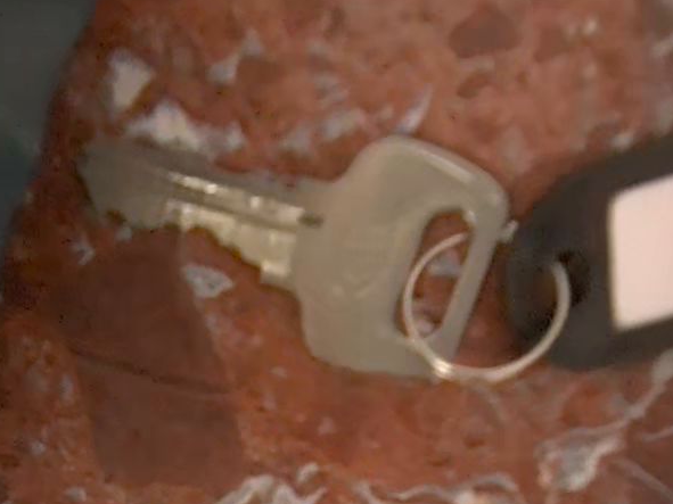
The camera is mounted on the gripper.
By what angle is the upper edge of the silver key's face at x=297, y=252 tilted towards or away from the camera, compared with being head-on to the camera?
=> 8 deg away
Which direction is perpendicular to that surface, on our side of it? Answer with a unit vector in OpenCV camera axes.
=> [0.03, -0.14, -0.99]
